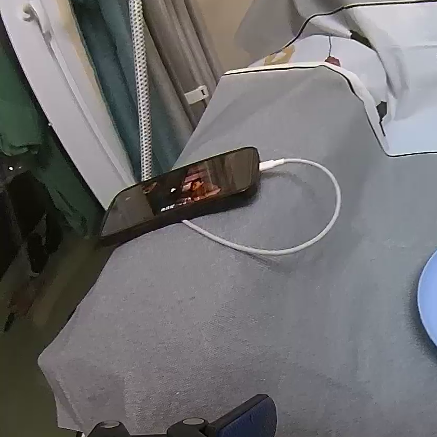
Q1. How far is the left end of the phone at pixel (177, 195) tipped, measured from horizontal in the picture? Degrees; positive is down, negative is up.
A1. 20

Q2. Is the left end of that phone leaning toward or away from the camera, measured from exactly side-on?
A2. Away

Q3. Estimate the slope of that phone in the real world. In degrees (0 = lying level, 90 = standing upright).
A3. 5 degrees

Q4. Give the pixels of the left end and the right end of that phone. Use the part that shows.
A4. (96, 228) and (262, 168)

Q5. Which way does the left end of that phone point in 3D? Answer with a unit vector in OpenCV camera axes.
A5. x=-0.93, y=0.26, z=0.26

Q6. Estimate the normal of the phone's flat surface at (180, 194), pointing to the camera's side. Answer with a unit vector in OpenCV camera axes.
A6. x=-0.37, y=-0.73, z=-0.58

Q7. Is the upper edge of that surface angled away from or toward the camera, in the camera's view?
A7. Away

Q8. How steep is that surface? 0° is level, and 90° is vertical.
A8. 5 degrees

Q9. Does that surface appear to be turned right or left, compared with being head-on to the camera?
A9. Left

